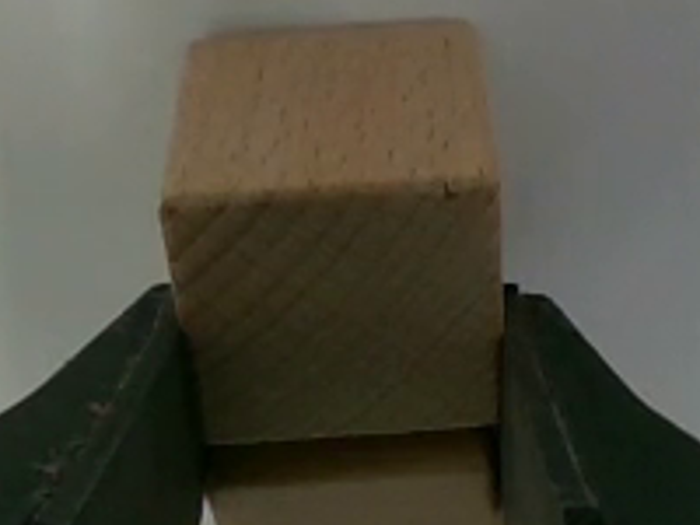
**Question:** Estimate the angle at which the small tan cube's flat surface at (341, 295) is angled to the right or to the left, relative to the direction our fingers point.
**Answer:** 0 deg

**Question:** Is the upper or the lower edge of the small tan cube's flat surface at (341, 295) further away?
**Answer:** the lower edge

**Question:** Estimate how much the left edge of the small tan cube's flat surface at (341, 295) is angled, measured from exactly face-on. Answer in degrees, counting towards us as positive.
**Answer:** -3

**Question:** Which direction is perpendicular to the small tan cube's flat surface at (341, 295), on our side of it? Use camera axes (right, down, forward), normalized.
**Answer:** x=-0.04, y=0.62, z=-0.78

